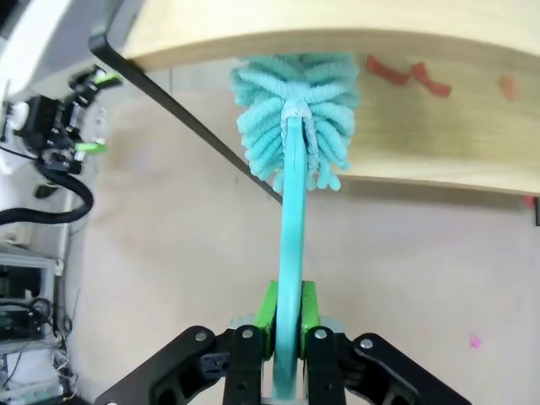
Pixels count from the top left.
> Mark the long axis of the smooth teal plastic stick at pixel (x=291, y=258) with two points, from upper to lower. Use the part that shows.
(x=296, y=117) and (x=282, y=399)
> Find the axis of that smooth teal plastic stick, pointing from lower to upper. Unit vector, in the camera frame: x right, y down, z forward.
(0.05, -0.98, 0.17)
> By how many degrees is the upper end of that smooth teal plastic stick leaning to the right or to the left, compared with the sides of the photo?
3° to the right
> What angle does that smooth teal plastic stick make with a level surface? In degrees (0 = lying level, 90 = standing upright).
1°
